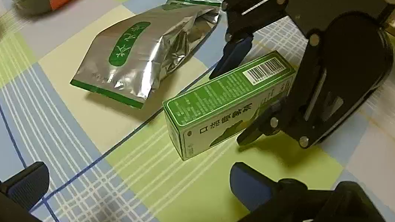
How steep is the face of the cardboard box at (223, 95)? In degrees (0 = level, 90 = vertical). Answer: 2°
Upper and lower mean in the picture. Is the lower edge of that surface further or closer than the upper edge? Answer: closer
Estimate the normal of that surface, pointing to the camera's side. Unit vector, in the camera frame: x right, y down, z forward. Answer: [0.02, -0.49, -0.87]
